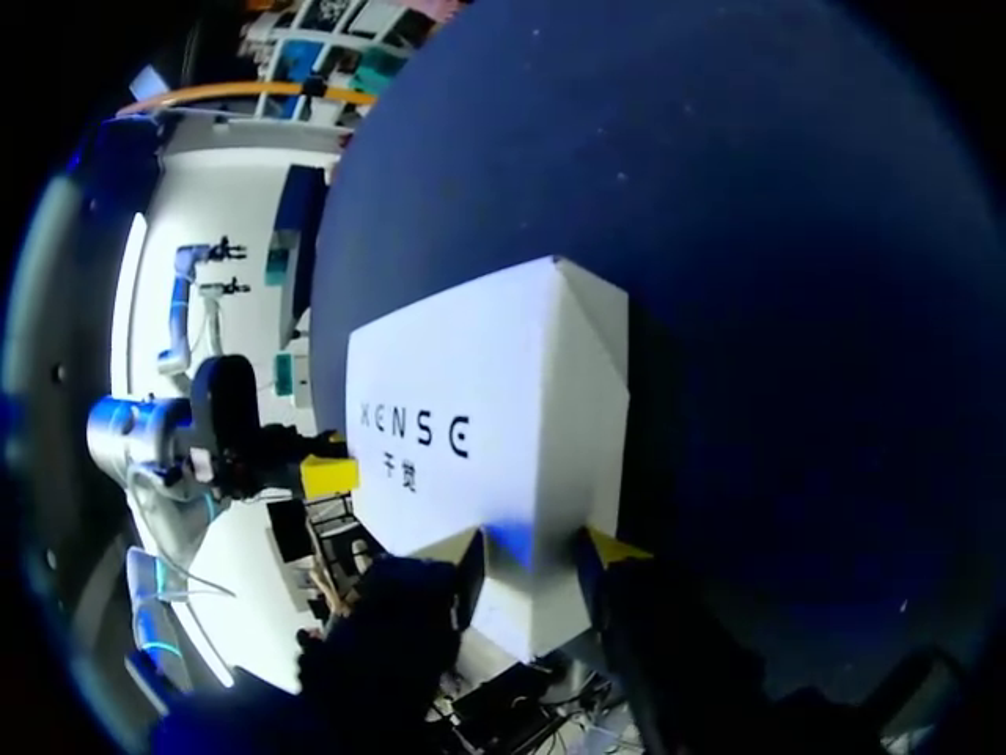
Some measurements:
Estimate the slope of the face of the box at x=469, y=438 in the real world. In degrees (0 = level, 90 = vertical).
3°
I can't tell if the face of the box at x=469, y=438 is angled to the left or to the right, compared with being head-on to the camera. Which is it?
to the left
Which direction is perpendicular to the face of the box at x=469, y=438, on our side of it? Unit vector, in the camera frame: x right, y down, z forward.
[-0.73, -0.03, -0.69]
